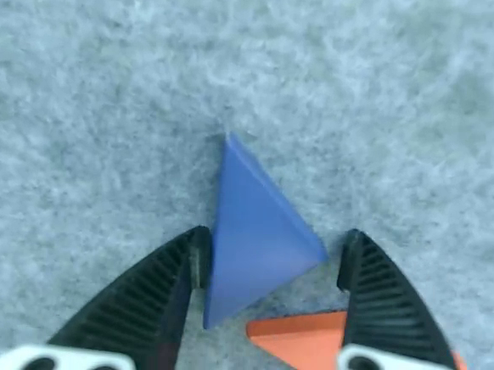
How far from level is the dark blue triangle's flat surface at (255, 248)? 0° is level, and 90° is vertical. 3°
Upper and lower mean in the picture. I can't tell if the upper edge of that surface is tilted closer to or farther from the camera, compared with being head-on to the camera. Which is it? closer
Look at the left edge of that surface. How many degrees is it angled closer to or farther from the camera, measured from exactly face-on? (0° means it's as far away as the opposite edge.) farther by 2°
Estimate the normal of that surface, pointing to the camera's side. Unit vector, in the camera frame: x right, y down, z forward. x=-0.04, y=0.40, z=-0.91
